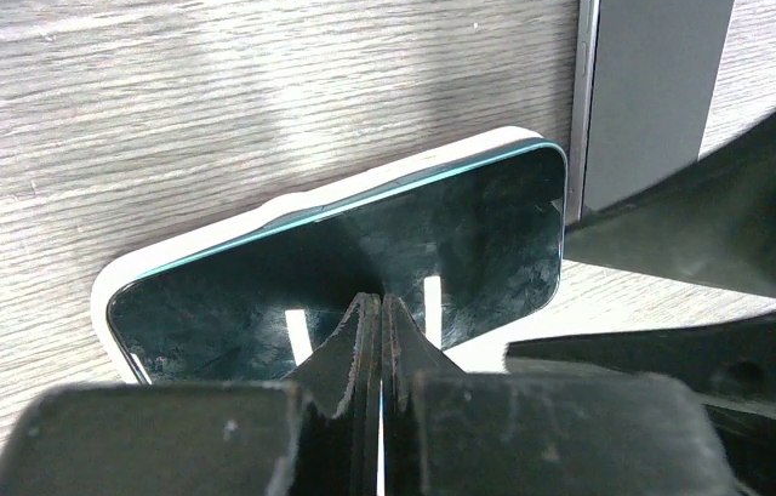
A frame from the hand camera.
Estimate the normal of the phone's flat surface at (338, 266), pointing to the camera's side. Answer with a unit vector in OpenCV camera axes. [0.39, 0.42, -0.82]
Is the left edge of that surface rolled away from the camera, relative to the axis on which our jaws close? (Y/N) N
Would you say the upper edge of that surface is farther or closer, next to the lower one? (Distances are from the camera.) closer
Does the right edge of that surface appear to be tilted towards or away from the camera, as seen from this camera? away from the camera
